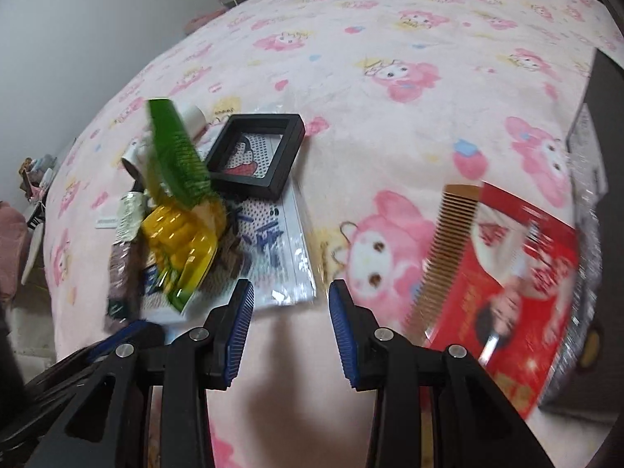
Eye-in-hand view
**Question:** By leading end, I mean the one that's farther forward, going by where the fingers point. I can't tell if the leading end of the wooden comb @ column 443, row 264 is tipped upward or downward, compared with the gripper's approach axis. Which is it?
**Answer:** Up.

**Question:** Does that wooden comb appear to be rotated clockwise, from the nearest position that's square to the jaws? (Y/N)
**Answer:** Y

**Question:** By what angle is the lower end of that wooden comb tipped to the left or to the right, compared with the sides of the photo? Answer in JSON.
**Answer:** {"direction": "left", "degrees": 18}

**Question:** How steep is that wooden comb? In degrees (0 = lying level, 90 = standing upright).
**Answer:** 1°.

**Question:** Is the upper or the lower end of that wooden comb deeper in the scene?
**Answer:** Upper.

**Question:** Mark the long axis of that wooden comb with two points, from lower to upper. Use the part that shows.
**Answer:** column 411, row 342 and column 463, row 182

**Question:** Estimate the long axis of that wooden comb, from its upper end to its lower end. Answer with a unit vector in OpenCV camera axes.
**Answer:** x=-0.47, y=0.84, z=-0.27

